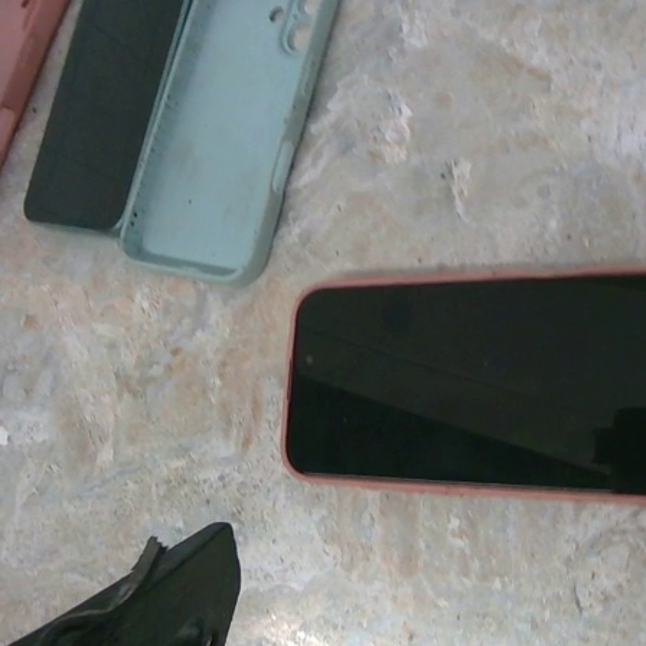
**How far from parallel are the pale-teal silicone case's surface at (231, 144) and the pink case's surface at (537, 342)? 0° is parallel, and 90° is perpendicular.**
1 degree

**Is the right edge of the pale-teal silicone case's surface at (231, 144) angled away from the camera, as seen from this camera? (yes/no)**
no

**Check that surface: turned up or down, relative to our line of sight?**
up

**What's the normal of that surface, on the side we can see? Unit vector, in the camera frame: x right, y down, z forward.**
(-0.51, -0.21, -0.84)

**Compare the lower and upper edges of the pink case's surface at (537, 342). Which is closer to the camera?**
lower

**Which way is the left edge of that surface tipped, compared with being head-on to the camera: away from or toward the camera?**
away

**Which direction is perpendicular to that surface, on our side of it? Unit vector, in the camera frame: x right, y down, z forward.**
(-0.50, -0.21, -0.84)

